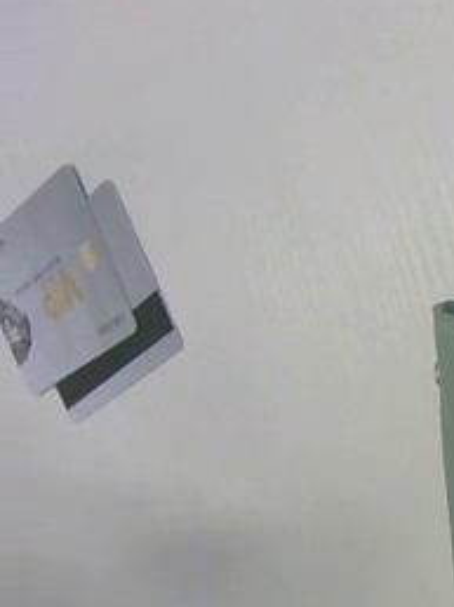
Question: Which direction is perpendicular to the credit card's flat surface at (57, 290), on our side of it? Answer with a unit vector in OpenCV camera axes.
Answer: x=-0.84, y=0.15, z=-0.52

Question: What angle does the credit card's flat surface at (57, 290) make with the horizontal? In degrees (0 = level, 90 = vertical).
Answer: 0 degrees

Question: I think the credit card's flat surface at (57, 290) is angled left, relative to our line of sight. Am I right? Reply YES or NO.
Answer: YES

